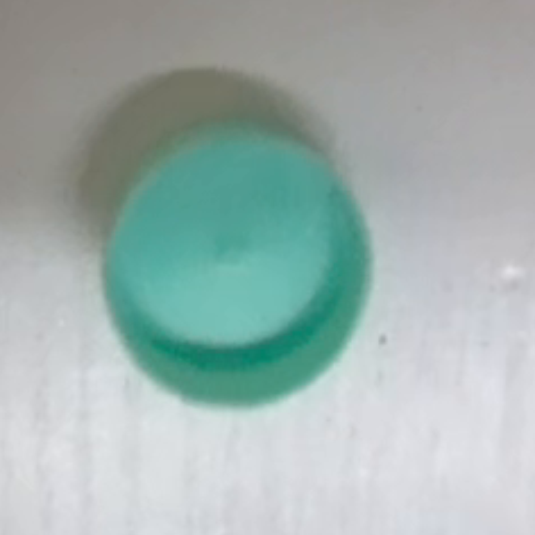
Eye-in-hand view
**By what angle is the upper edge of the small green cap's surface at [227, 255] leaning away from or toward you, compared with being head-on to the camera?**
Toward by 20°.

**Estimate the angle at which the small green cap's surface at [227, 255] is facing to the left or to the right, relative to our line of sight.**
Right by 4°.

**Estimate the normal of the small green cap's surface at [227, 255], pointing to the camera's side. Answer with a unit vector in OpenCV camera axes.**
(0.09, 0.36, -0.93)

